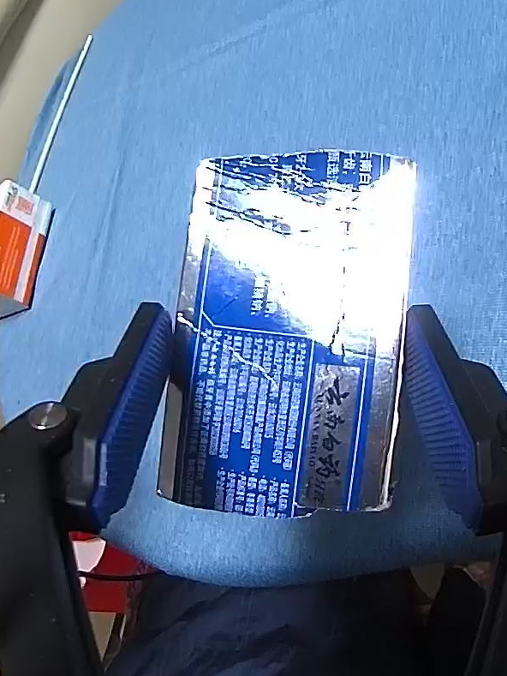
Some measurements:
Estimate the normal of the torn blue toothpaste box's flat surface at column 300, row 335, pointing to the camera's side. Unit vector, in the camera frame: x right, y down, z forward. [-0.20, -0.01, -0.98]
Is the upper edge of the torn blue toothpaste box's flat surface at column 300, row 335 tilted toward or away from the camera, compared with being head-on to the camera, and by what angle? 1 deg away
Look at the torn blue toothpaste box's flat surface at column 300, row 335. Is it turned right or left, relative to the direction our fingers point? left
